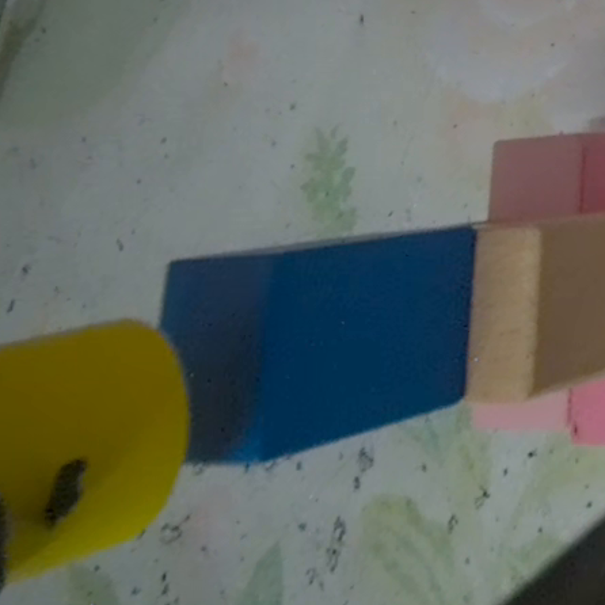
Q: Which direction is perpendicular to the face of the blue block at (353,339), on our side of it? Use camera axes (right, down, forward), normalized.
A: (0.47, 0.02, -0.88)
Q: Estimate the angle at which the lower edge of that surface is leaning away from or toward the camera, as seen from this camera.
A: 3 degrees away from the camera.
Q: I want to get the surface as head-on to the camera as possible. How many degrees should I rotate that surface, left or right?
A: Turn it 30 degrees left.
